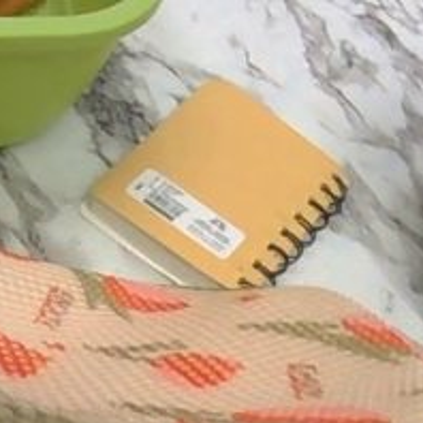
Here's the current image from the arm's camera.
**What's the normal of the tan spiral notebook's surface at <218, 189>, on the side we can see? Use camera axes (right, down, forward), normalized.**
(0.29, -0.67, -0.68)

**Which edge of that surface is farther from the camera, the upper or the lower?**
Upper

